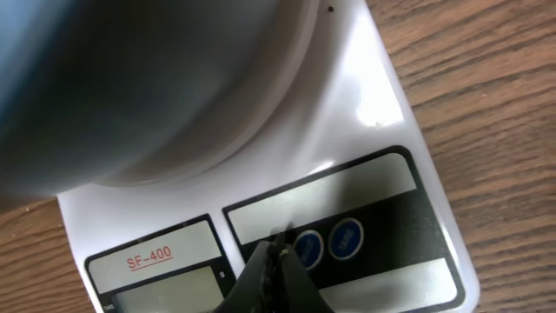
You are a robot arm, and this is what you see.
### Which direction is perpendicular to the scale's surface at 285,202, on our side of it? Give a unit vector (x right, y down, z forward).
(-0.24, 0.07, -0.97)

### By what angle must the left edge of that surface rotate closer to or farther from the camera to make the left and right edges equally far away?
Turn it closer to the camera by 13°.

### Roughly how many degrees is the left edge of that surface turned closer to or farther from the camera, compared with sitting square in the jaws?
Farther by 14°.

